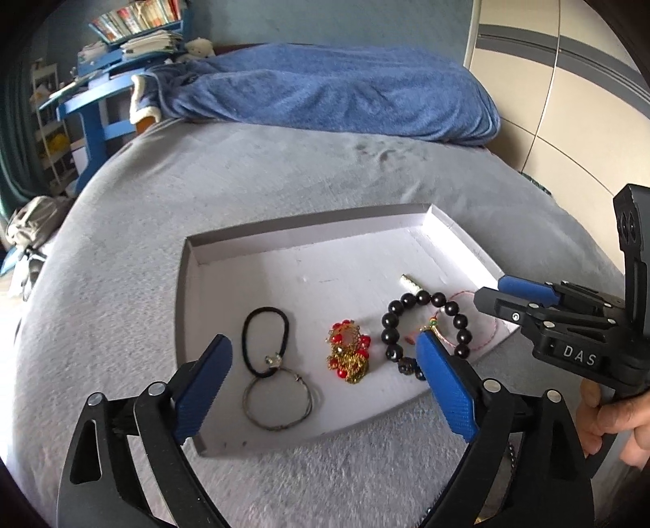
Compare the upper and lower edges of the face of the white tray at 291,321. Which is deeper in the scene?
upper
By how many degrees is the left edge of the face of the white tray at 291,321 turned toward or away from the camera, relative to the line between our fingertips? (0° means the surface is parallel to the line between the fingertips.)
5° toward
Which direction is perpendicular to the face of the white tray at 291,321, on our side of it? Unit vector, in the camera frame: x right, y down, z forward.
x=0.09, y=-0.71, z=-0.69
